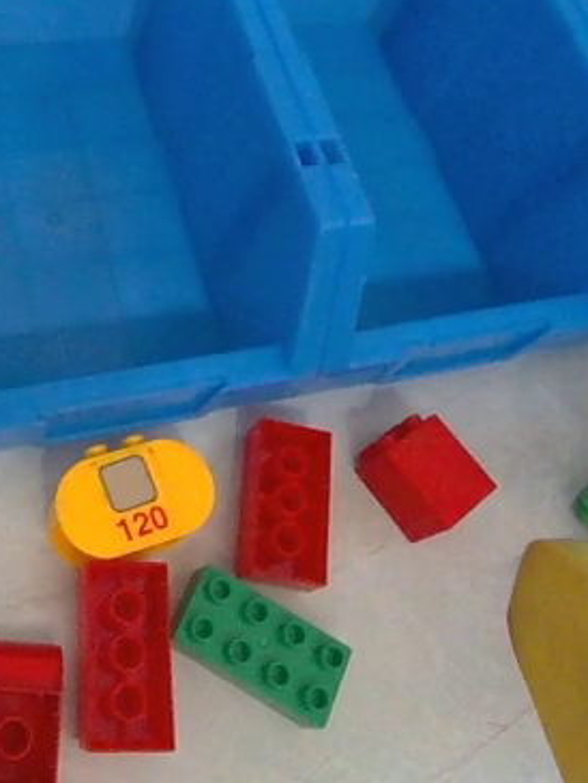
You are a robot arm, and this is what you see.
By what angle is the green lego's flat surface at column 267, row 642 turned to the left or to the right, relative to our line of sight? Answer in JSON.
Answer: {"direction": "right", "degrees": 20}
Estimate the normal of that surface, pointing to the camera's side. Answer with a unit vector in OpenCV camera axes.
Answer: [0.36, -0.30, -0.88]
